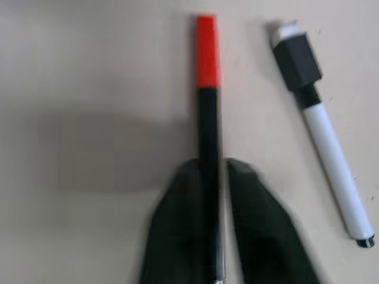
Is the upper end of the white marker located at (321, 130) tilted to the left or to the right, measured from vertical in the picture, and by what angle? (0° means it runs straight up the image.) 21 degrees to the left
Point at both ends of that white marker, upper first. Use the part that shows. (281, 25) and (366, 247)
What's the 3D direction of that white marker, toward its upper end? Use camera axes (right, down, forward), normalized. [-0.38, -0.92, -0.04]
